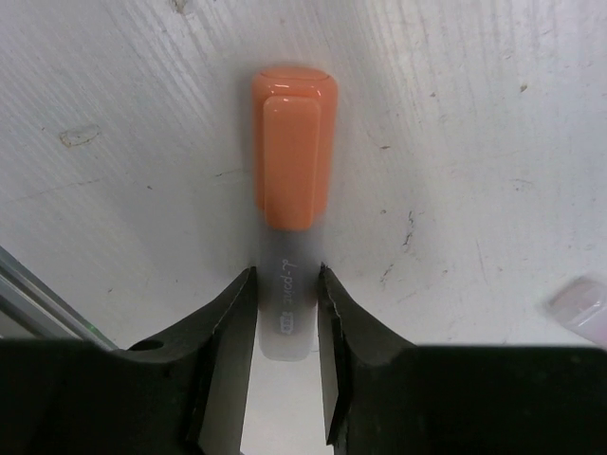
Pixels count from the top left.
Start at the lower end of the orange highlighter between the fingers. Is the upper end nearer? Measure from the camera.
Yep
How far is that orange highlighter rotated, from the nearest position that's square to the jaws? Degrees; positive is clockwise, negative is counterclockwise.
3
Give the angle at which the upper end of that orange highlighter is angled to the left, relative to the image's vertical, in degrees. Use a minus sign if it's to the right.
-3
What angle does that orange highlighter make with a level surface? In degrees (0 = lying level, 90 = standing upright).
3°
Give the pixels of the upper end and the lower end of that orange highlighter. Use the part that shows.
<298, 67> and <285, 360>
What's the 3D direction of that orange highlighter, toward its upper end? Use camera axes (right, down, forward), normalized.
x=0.06, y=-0.79, z=-0.61
